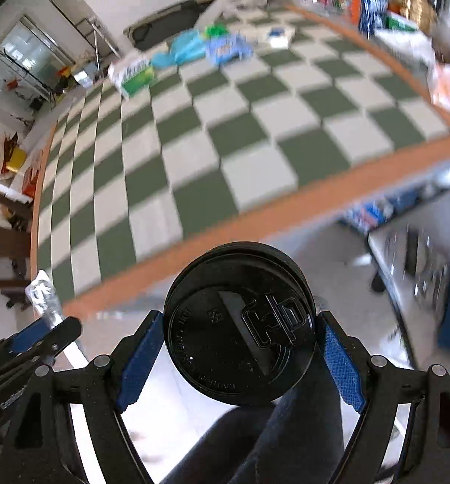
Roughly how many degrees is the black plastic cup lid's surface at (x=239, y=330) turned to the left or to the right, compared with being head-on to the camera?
7° to the left
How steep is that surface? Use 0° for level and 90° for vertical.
10°
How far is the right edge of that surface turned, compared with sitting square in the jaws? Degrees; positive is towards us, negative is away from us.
7
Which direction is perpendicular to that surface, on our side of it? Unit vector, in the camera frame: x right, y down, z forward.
[-0.19, -0.13, -0.97]
